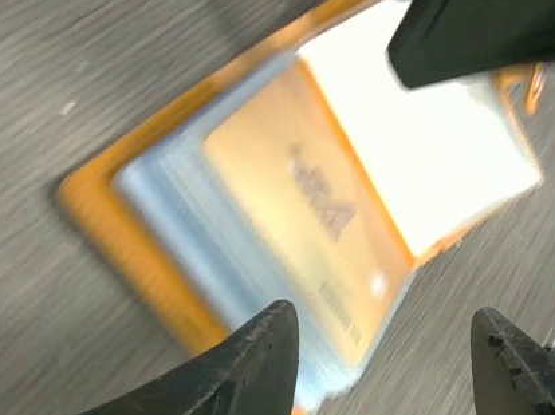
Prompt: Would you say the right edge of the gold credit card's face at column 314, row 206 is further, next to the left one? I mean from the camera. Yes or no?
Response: Yes.

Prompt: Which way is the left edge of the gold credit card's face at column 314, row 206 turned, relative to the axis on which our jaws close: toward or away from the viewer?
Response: Toward the viewer.

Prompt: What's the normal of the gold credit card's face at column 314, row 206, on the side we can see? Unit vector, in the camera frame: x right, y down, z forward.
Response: x=0.67, y=-0.17, z=-0.72

